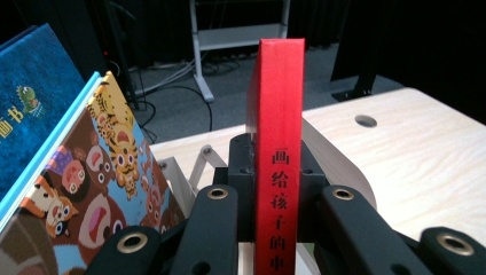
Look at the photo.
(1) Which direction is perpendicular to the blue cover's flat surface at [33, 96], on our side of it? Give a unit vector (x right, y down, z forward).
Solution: (0.98, -0.18, 0.03)
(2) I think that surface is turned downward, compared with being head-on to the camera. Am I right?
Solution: No
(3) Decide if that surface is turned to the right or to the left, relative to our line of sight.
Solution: Right
